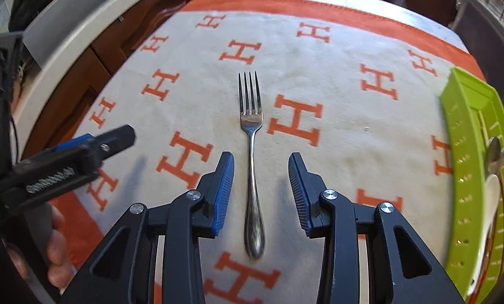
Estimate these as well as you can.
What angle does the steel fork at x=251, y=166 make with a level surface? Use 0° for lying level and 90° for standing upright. 1 degree
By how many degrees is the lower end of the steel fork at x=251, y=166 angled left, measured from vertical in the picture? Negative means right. -2
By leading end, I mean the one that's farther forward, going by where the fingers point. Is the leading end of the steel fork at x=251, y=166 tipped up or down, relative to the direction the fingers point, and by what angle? up by 41 degrees
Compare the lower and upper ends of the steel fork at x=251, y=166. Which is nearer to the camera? lower
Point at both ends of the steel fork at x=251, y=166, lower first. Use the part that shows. x=254, y=259 and x=249, y=71
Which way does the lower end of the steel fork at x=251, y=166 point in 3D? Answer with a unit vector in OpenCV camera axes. (0.02, 0.92, -0.38)
